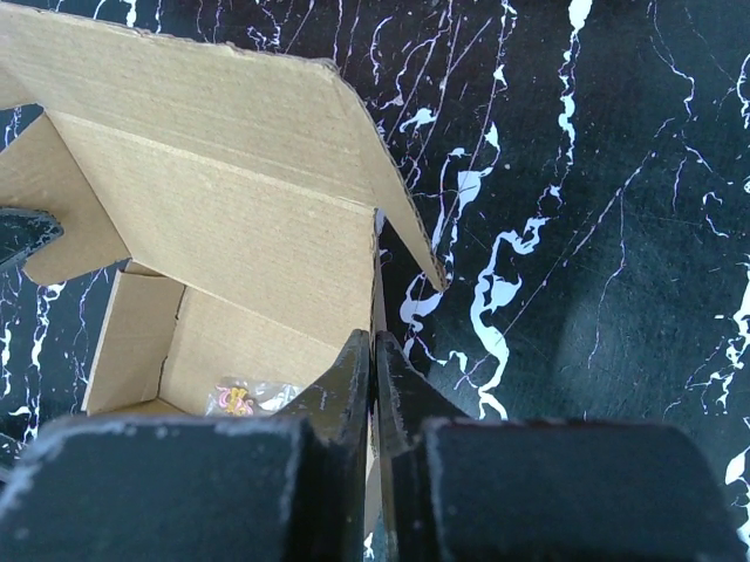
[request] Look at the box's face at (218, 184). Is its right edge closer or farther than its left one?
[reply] closer
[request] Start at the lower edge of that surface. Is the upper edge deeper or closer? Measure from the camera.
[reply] closer
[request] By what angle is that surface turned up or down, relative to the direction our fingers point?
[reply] down by 1°
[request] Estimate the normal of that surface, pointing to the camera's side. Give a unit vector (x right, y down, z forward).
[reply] x=-0.46, y=0.69, z=-0.57
